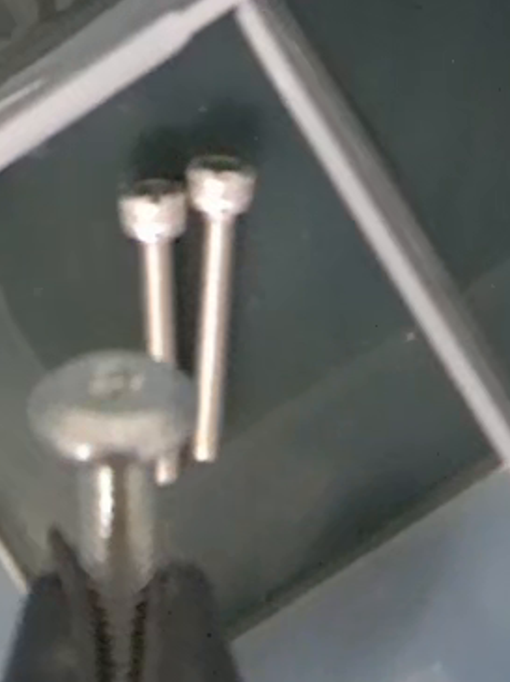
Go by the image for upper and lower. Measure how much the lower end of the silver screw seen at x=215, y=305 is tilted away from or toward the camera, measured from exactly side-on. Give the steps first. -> Ends: lower x=206, y=463; upper x=223, y=155
Axis, upper to lower (right, down, forward): (-0.08, 0.92, 0.38)
Result: 21 deg away
